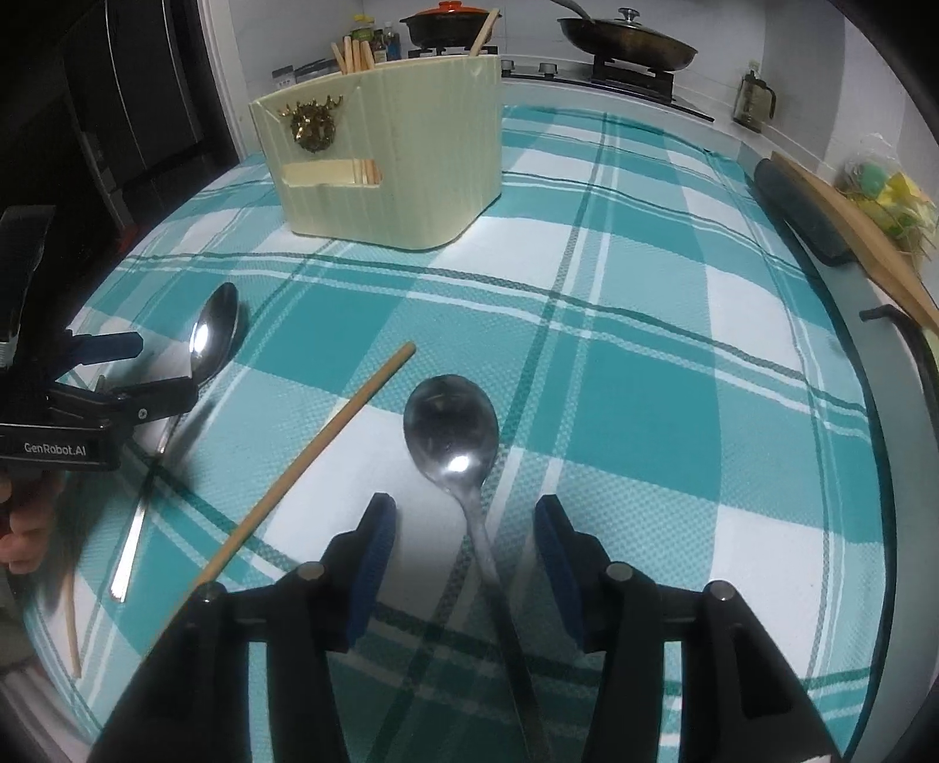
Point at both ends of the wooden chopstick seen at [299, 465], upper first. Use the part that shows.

[414, 344] and [197, 592]

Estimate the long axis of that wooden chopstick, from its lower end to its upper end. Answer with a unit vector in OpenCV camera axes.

x=0.57, y=-0.67, z=0.47

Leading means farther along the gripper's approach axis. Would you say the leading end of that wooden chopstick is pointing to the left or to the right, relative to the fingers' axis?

To the right.

